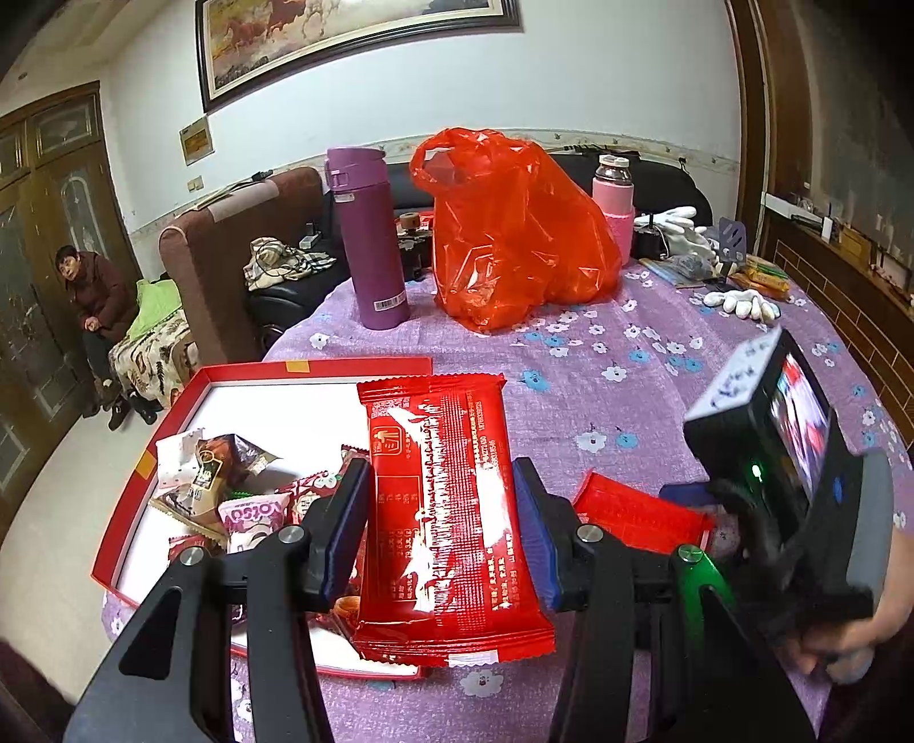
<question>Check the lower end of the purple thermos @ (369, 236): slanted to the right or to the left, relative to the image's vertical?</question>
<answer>Right.</answer>
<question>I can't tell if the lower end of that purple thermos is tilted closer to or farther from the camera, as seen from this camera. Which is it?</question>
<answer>Farther.</answer>
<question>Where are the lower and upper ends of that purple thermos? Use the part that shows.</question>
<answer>(387, 329) and (354, 143)</answer>
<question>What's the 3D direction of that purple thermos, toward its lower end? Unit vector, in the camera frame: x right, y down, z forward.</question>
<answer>x=0.07, y=0.79, z=0.61</answer>
